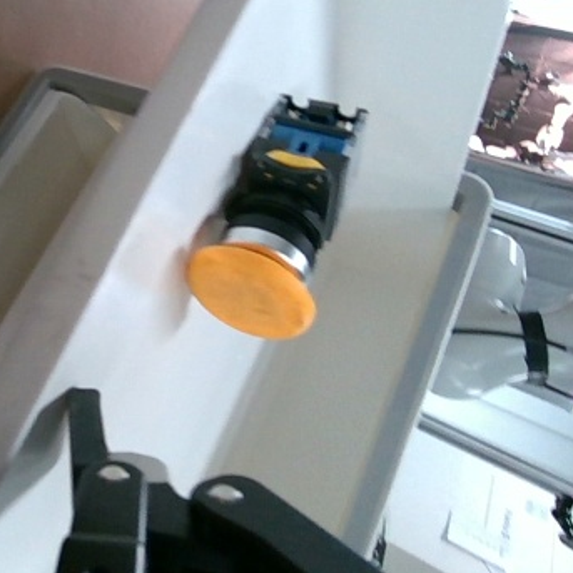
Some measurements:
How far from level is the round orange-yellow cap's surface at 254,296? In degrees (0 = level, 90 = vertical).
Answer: 85 deg
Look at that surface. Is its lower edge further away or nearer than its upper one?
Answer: Further away
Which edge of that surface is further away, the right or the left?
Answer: Left
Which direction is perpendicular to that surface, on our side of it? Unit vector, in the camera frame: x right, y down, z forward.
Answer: x=-0.28, y=0.71, z=-0.65
